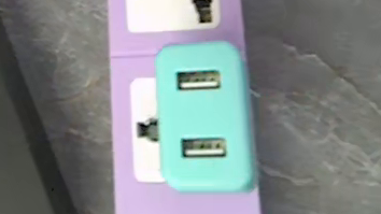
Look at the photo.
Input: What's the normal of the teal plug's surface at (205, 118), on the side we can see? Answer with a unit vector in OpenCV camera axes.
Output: x=-0.10, y=-0.11, z=-0.99
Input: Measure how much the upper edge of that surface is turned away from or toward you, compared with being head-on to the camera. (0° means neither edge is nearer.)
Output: Away from me by 6°.
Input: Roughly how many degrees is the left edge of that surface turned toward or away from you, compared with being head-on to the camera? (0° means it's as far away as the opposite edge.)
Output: Away from me by 5°.
